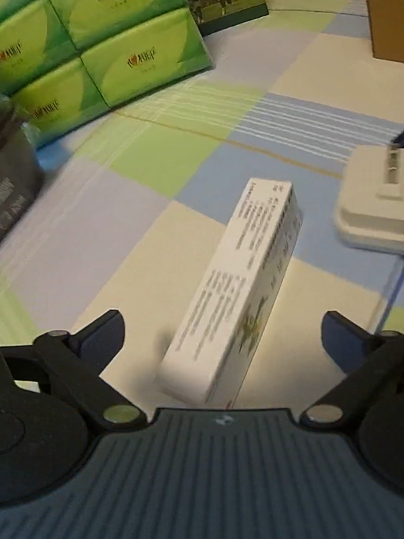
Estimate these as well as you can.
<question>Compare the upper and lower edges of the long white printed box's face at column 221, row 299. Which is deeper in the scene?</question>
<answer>The upper edge.</answer>
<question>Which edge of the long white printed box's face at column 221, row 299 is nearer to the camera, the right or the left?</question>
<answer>The right edge.</answer>
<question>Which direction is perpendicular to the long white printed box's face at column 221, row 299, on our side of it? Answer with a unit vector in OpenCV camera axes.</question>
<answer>(-0.30, -0.47, -0.83)</answer>
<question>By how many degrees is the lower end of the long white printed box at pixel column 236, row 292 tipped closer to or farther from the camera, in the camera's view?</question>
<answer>21° closer to the camera.</answer>
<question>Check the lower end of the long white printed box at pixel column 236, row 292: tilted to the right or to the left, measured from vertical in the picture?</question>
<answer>To the left.</answer>
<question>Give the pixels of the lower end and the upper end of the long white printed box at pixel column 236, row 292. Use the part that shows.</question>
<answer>column 187, row 402 and column 283, row 179</answer>
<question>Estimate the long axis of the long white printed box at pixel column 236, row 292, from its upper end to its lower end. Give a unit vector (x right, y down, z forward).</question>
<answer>(-0.41, 0.85, -0.33)</answer>
